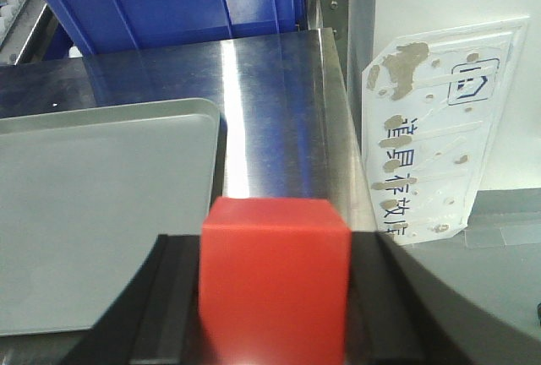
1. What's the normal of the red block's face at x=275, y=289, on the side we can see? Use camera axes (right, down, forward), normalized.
[0.05, 0.20, -0.98]
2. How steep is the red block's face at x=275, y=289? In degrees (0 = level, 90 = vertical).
53 degrees
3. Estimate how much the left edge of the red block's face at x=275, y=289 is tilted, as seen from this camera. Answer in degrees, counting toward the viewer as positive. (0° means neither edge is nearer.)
4
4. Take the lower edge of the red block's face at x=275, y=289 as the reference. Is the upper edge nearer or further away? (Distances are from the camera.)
nearer
